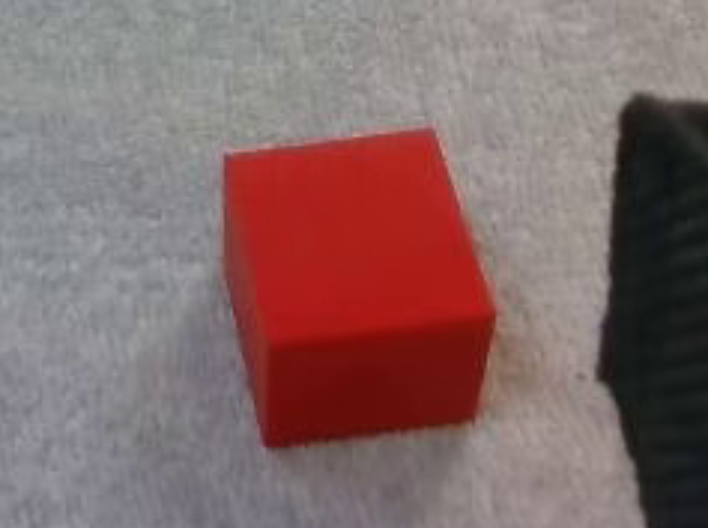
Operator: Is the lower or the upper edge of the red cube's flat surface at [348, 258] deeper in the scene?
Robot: The upper edge.
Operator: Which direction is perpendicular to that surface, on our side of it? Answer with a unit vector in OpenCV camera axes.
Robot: x=0.05, y=-0.50, z=-0.87
